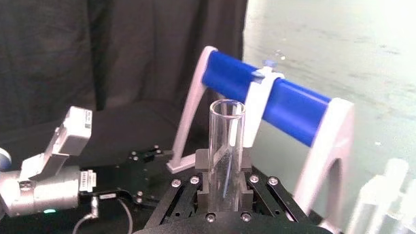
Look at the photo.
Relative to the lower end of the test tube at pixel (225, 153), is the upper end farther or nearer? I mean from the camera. nearer
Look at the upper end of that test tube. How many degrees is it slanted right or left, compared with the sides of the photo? 3 deg right
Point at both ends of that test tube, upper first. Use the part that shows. (228, 99) and (222, 213)
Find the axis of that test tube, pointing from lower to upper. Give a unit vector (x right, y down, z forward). [0.03, -0.91, -0.41]
